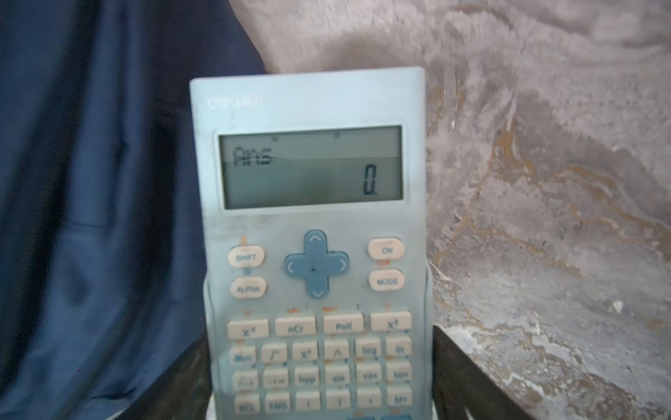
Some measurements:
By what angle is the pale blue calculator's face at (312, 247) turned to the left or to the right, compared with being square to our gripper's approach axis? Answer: to the left by 1 degree
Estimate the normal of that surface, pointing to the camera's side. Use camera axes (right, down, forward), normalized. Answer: (0.06, 0.06, -1.00)
